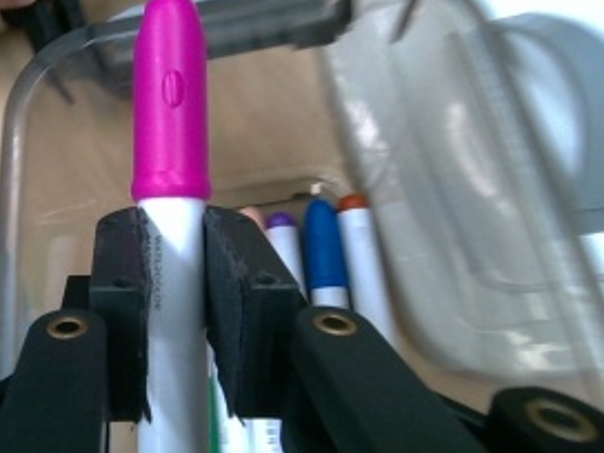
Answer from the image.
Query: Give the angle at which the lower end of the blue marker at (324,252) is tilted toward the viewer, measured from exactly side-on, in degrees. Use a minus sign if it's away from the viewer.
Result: 15
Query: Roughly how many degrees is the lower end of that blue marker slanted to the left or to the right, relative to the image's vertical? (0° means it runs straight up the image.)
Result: right by 8 deg
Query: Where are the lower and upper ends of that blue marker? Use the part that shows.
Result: (331,308) and (316,198)
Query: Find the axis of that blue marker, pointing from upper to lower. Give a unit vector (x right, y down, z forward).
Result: (0.10, 0.94, -0.31)
